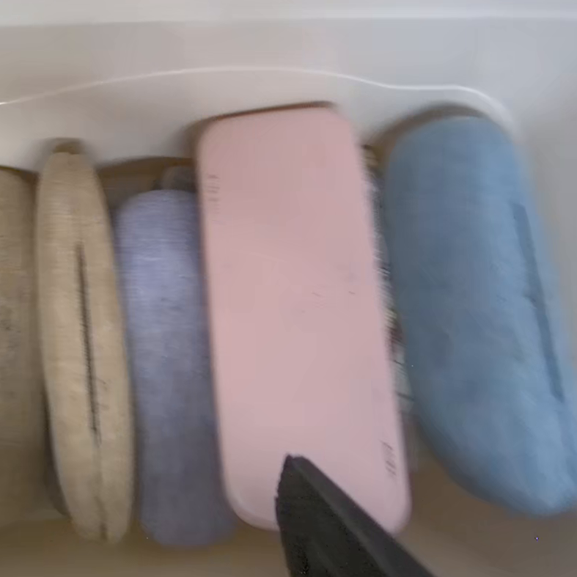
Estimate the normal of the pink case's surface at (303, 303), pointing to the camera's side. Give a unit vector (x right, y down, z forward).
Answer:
(0.11, -0.01, -0.99)
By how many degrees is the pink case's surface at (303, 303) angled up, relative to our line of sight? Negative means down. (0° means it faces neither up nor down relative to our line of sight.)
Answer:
-1
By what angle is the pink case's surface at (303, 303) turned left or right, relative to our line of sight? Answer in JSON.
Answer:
{"direction": "right", "degrees": 8}
